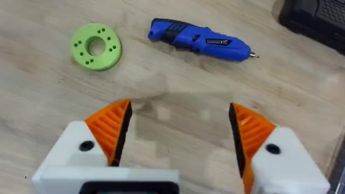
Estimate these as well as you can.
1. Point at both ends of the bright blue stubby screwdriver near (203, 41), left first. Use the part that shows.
(150, 25) and (259, 57)
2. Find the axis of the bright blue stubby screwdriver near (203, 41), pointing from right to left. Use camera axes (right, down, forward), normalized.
x=-0.96, y=-0.26, z=-0.06
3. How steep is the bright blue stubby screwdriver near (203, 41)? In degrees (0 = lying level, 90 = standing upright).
3°
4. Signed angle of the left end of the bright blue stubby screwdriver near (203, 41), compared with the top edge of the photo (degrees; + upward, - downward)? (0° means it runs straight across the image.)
16
